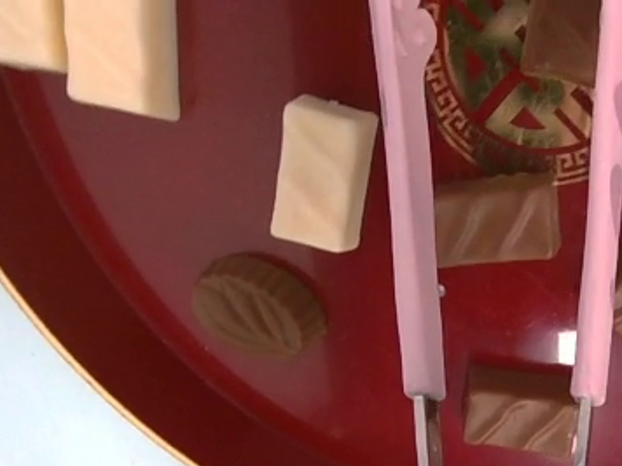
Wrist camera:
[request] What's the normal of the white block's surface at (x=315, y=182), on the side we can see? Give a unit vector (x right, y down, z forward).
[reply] [-0.24, 0.21, -0.95]
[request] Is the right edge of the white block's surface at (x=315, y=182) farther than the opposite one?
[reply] No.
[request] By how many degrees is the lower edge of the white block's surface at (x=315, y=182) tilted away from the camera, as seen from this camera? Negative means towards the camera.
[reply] 9
